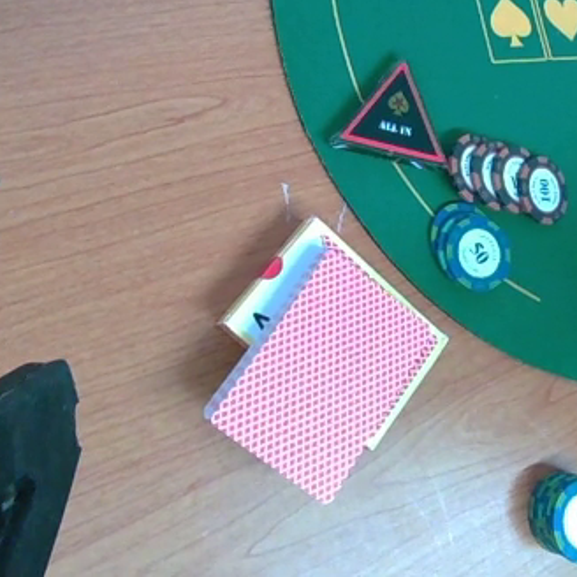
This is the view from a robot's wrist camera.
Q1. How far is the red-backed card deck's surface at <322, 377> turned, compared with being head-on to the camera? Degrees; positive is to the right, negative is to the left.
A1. 20

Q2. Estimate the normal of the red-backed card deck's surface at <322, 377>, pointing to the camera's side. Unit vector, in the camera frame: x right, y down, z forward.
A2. [0.29, -0.03, -0.96]

